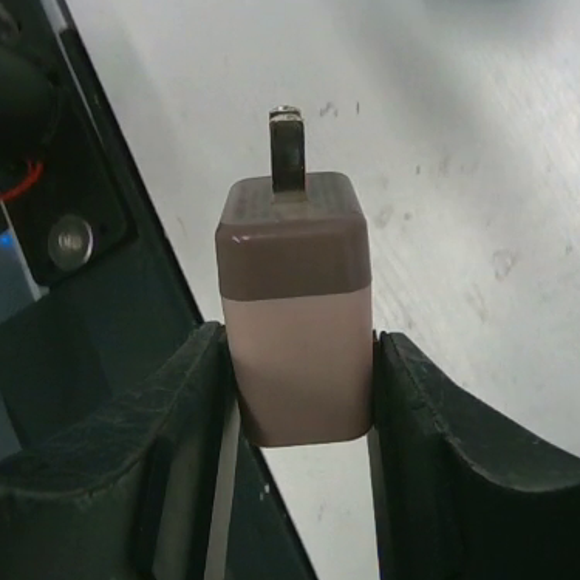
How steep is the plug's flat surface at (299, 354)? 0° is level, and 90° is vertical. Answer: 35 deg.
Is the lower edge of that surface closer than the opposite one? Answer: No.
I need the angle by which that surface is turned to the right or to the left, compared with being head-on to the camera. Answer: To the right by 1 deg.
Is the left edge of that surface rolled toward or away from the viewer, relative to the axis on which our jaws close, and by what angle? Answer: Toward the viewer by 2 deg.
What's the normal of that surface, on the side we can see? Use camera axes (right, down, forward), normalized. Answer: [0.01, 0.41, -0.91]
